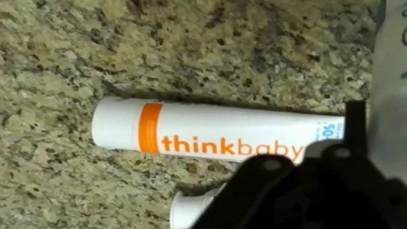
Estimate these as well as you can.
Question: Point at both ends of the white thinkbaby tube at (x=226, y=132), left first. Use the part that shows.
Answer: (x=91, y=124) and (x=342, y=139)

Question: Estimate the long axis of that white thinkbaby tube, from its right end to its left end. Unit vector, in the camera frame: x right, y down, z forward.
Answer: [-0.97, -0.08, 0.22]

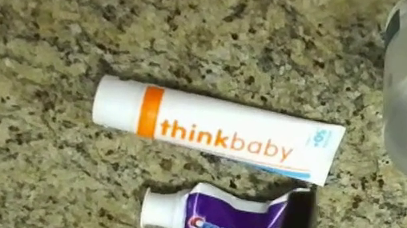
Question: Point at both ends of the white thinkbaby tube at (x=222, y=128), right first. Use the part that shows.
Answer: (x=337, y=159) and (x=95, y=95)

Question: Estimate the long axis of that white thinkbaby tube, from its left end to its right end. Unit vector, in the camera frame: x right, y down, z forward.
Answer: [0.96, 0.27, 0.03]

